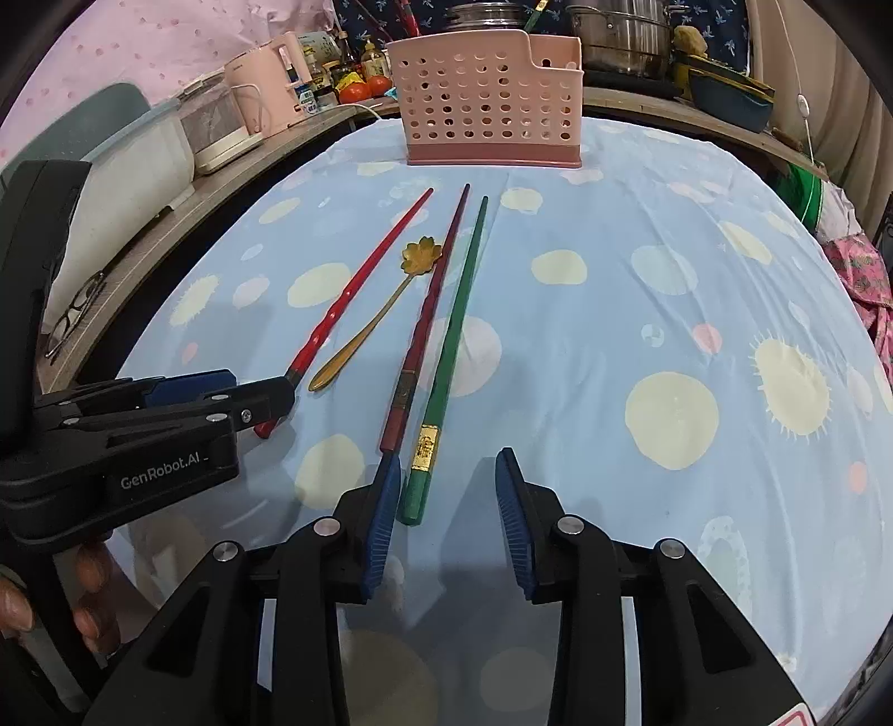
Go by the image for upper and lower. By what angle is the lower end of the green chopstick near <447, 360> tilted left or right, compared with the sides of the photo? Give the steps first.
Ends: lower <409, 525>; upper <486, 196>
Result: Left by 13 degrees.
